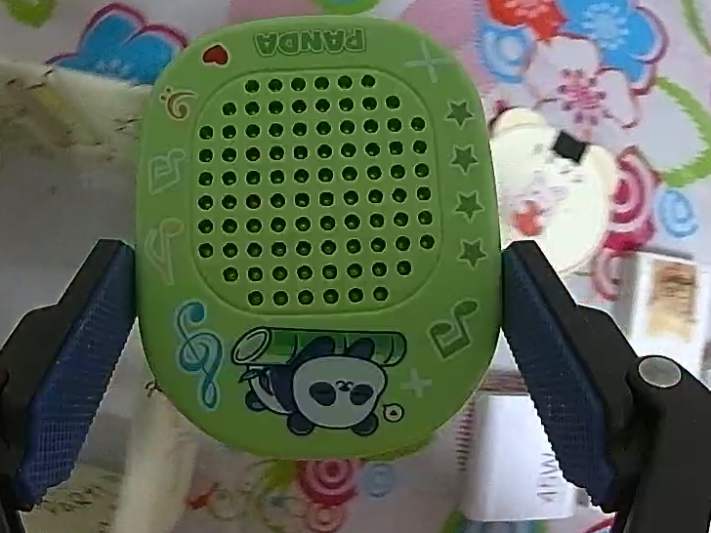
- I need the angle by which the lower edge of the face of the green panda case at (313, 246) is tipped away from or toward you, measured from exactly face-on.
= toward by 3 degrees
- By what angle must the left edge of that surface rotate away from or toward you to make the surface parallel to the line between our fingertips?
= turn it toward me by 2 degrees
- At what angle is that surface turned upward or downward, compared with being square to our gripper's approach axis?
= up by 32 degrees
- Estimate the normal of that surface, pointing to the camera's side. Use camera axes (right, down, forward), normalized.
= (0.04, -0.02, -1.00)
